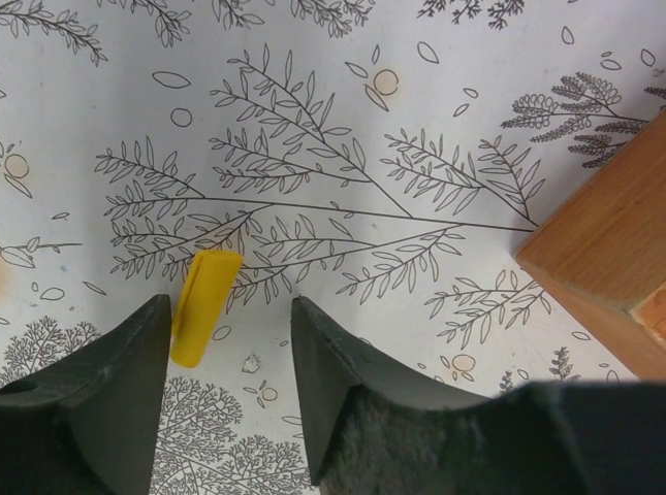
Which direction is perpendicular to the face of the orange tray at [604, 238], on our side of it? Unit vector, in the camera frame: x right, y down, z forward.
[-0.73, -0.61, -0.30]
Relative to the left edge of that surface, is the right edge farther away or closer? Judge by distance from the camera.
Closer.
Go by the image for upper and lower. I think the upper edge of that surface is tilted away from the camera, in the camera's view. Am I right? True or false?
True.
